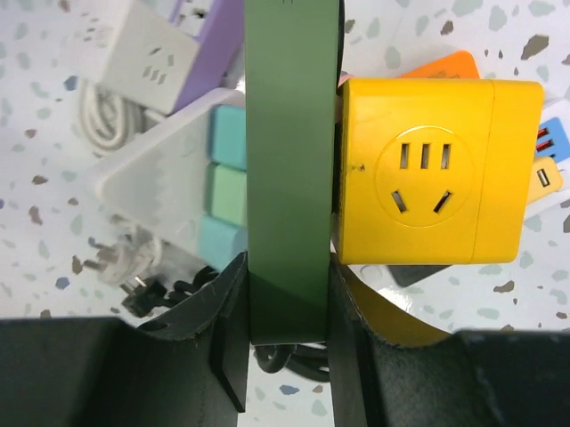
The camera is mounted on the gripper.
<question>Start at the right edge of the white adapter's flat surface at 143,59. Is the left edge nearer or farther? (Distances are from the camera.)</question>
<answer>nearer</answer>
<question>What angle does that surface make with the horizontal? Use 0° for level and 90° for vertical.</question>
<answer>61°</answer>
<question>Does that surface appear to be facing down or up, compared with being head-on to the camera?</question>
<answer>down</answer>
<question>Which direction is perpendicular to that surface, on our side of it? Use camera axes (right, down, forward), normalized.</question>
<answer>[0.73, 0.49, -0.48]</answer>
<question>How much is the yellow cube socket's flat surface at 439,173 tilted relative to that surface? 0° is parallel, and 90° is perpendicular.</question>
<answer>53°</answer>
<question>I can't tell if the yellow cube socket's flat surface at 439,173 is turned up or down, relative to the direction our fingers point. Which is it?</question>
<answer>up</answer>
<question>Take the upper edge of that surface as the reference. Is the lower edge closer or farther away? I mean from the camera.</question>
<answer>farther away</answer>
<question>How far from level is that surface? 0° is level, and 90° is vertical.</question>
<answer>8°</answer>
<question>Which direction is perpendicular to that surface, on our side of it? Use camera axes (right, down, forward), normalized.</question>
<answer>[0.01, 0.25, -0.97]</answer>
